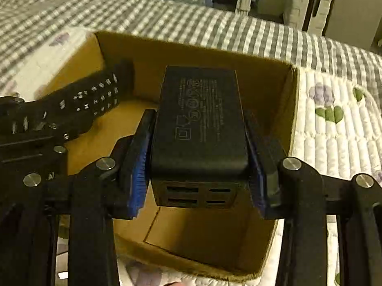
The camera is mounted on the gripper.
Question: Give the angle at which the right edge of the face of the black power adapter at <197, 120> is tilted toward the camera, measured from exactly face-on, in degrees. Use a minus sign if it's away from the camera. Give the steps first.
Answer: Normal (right, down, forward): (0.02, -0.63, -0.78)
Result: -3

